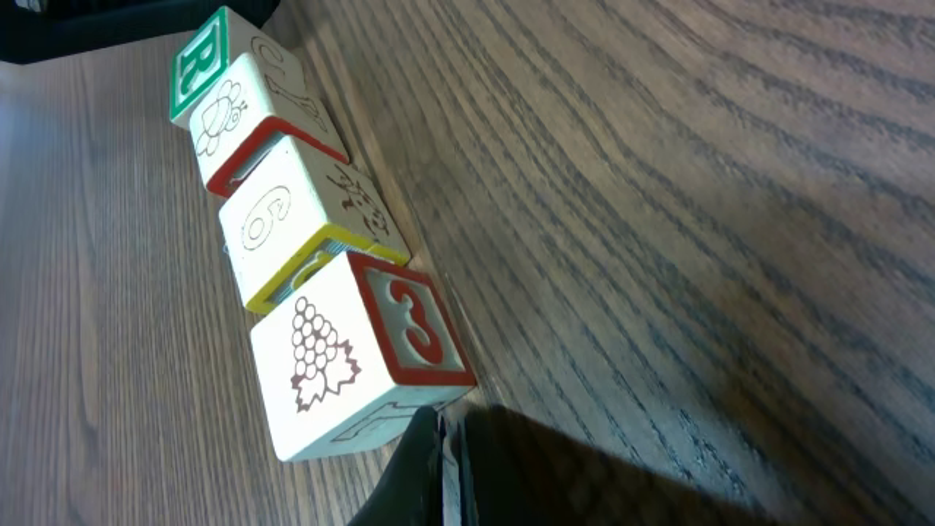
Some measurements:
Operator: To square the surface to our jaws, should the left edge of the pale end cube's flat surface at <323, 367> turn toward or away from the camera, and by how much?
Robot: Turn it toward the camera by 30°.
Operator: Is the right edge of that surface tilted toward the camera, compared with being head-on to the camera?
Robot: Yes.
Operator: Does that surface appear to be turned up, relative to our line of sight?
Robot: Yes.
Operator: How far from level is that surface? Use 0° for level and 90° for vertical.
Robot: 2°.
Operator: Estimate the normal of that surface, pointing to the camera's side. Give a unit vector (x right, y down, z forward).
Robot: (-0.50, -0.27, -0.82)
